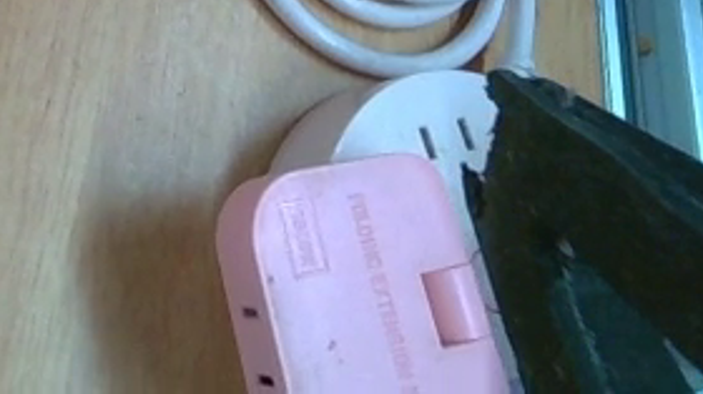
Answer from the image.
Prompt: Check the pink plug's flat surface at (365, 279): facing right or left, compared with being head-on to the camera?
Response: right

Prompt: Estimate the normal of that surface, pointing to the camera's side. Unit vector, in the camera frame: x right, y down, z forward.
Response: x=0.57, y=-0.12, z=-0.81

